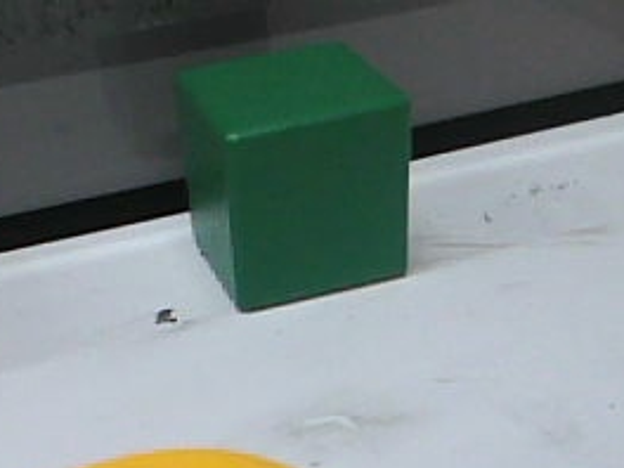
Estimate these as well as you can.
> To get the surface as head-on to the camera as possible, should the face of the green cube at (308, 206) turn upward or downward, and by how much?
turn it up by 24°
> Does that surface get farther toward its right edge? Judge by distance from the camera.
yep
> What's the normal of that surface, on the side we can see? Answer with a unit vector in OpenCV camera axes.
x=0.31, y=0.41, z=-0.86
